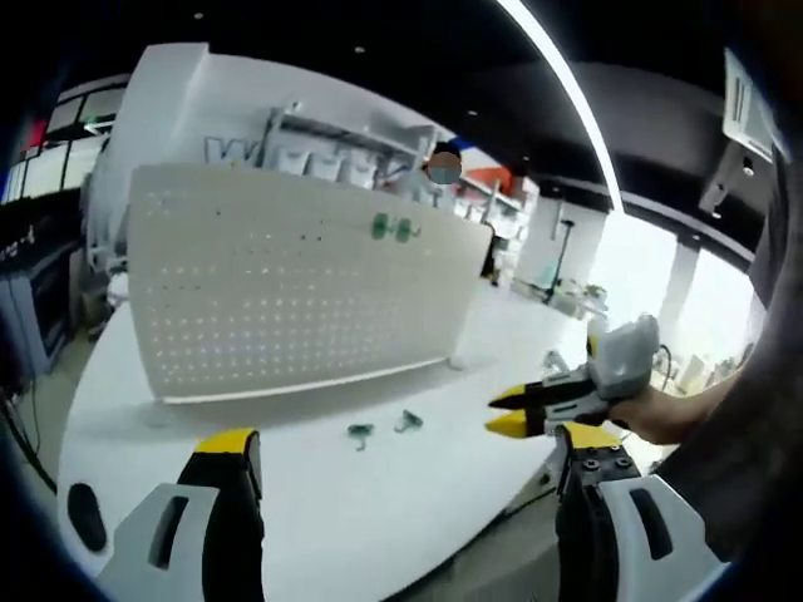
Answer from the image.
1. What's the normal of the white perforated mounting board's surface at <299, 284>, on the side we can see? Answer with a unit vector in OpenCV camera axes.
x=0.58, y=0.38, z=-0.72
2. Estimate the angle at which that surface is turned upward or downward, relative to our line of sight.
20° down
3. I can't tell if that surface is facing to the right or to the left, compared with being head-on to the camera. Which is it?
right
